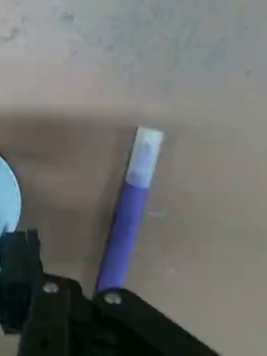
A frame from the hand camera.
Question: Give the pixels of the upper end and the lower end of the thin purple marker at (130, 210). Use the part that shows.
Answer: (152, 128) and (106, 295)

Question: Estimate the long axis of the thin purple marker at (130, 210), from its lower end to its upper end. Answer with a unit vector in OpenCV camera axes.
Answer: [0.26, -0.95, -0.18]

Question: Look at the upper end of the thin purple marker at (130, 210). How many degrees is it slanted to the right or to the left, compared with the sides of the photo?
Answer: 15 degrees right

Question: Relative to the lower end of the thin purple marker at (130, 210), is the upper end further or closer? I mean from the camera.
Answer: Closer

